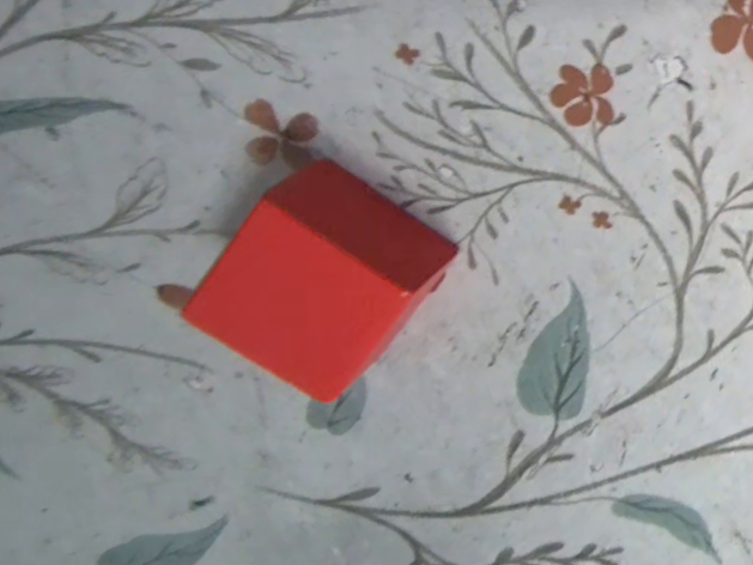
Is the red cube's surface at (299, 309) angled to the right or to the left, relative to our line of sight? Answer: Left.
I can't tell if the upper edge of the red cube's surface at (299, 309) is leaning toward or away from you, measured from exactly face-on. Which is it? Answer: Toward.
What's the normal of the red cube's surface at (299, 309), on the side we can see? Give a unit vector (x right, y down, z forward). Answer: (-0.51, 0.50, -0.69)
